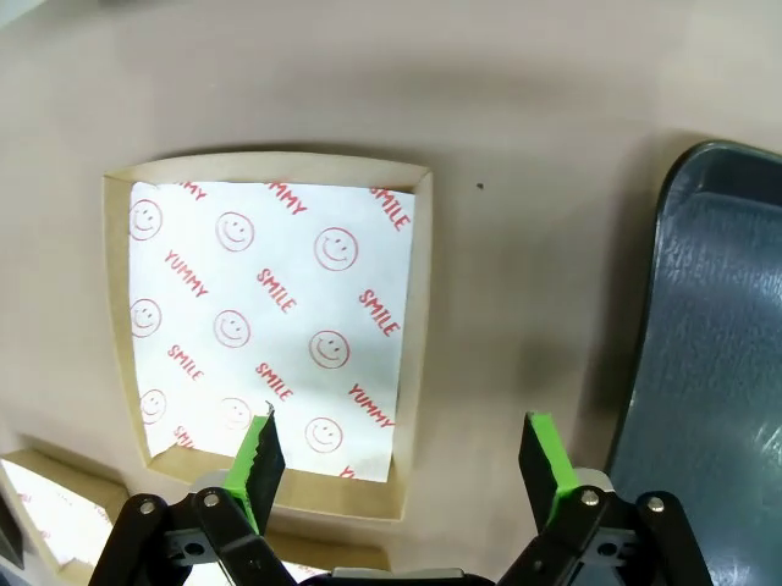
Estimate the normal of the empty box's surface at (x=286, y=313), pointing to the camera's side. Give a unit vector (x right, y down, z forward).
[-0.10, 0.26, -0.96]
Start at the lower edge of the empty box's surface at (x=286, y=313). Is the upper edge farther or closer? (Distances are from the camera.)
Closer.
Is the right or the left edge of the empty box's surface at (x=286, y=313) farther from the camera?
Left.
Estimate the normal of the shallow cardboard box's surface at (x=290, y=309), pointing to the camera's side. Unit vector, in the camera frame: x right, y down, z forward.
[-0.10, 0.25, -0.96]
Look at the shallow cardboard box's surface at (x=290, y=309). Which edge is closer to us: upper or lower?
Upper.
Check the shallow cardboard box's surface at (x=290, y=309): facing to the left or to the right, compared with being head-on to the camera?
Left.
